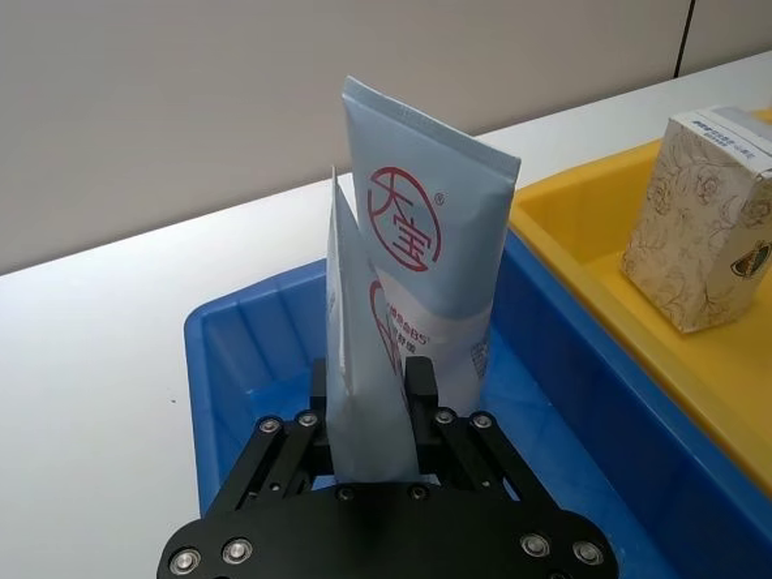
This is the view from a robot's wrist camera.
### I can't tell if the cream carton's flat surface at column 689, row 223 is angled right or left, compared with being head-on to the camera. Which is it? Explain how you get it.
Normal (right, down, forward): x=-0.97, y=0.22, z=-0.14
Result: Left.

